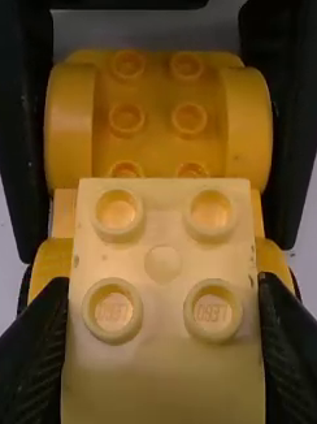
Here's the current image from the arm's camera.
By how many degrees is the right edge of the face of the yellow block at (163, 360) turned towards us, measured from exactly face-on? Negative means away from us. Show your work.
Normal (right, down, forward): x=-0.02, y=-0.29, z=-0.96
Result: 1
